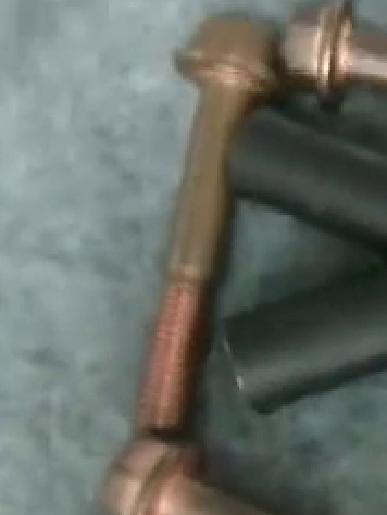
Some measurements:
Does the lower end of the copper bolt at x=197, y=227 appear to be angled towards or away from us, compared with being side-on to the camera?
Towards.
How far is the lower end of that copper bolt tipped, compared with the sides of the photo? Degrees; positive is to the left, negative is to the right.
10
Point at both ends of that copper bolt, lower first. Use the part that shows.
x=158, y=434 and x=236, y=13
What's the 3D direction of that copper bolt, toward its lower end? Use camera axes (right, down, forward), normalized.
x=-0.19, y=0.97, z=-0.12
